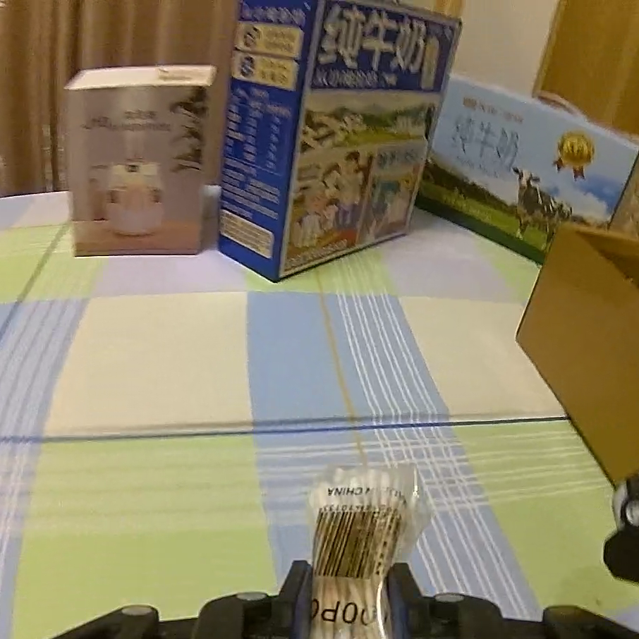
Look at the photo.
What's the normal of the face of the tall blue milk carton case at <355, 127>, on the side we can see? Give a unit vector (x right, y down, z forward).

[0.72, 0.46, -0.52]

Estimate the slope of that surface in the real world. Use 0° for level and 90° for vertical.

89 deg

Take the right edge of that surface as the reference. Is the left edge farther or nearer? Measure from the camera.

nearer

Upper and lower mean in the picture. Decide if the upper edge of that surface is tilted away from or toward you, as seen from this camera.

toward

